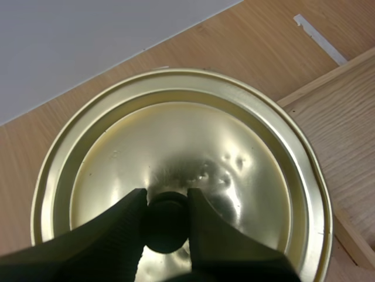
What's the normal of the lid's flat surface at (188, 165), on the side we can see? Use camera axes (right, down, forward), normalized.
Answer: x=-0.11, y=-0.07, z=-0.99
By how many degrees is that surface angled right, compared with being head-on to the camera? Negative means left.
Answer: -6
